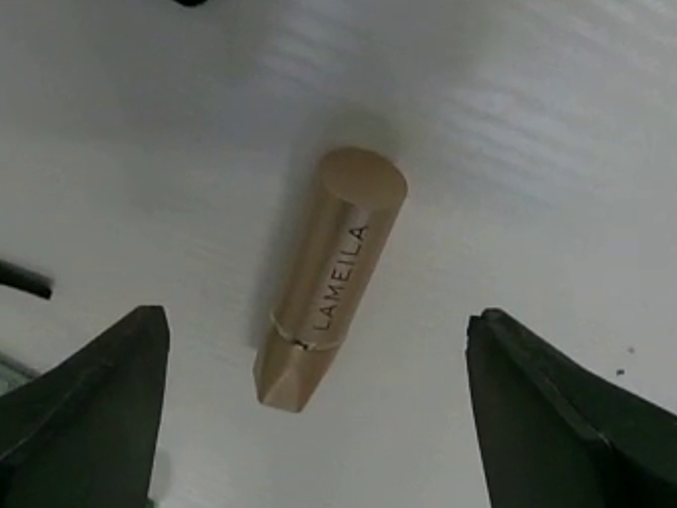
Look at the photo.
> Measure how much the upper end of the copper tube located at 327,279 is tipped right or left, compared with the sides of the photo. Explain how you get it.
Ends: upper 377,154; lower 275,408
Result: 22 degrees right
